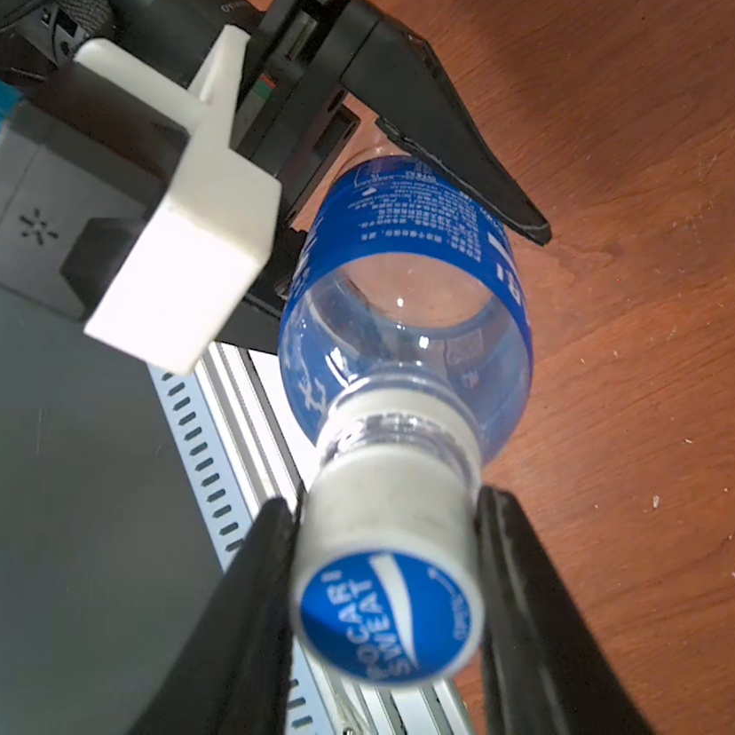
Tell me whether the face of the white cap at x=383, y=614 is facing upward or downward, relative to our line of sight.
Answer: down
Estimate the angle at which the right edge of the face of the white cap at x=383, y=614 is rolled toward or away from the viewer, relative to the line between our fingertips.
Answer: 3° toward
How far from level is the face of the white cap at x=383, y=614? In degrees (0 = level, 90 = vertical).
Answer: 24°
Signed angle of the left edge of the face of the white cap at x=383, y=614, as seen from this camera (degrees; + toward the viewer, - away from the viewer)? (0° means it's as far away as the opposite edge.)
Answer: -7
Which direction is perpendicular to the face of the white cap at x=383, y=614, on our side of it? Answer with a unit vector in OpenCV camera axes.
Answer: (-0.10, 0.50, -0.86)
